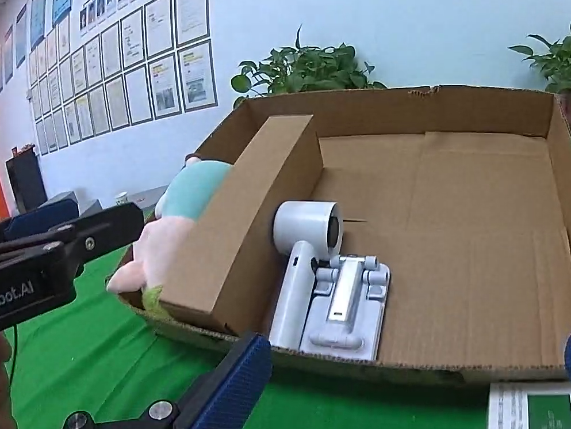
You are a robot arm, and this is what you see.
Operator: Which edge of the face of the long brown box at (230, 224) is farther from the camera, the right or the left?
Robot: Left.
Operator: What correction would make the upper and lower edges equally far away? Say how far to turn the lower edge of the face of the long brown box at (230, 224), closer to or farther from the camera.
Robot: Turn it farther from the camera by 45 degrees.
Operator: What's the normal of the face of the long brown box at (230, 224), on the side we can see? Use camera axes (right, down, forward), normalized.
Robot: [-0.25, -0.69, -0.68]
